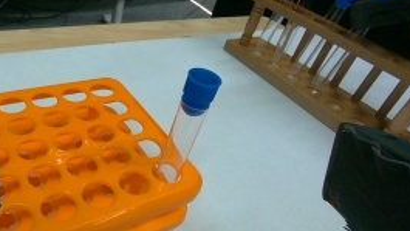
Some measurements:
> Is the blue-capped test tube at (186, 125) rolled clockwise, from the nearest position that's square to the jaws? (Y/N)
Y
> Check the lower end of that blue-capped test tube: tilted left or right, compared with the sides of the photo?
left
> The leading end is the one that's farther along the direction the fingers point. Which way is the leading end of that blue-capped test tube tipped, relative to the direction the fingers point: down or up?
down
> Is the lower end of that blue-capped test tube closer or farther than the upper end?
farther
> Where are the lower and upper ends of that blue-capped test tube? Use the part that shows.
(164, 180) and (208, 70)
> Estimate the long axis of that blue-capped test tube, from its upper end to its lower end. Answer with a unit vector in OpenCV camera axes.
[-0.32, 0.74, 0.59]
